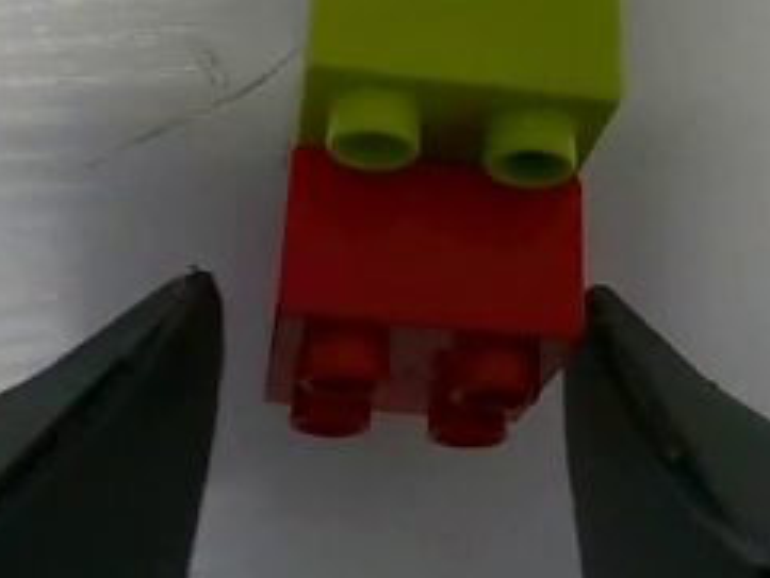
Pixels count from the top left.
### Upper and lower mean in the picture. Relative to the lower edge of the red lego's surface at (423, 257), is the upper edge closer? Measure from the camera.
no

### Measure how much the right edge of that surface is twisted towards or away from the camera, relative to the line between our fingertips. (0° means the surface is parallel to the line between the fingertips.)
11° away from the camera

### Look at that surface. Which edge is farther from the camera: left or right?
the right edge

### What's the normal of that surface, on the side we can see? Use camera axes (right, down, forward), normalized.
x=0.14, y=-0.27, z=-0.95

